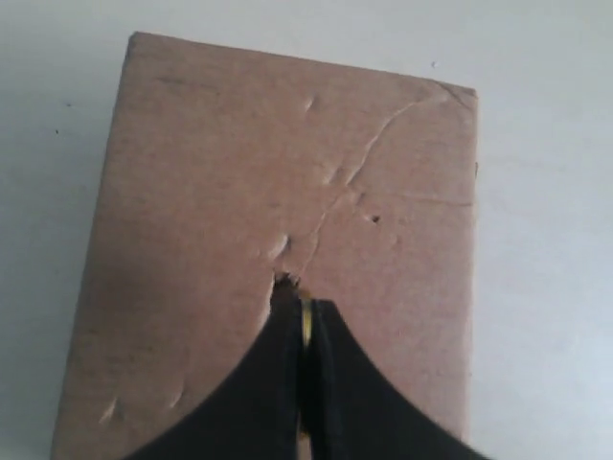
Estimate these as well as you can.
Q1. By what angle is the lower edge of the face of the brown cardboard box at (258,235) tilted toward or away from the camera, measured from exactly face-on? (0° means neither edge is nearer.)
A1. 6 deg toward

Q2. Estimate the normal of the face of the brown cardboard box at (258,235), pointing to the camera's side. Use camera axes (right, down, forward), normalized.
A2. x=0.15, y=-0.12, z=-0.98

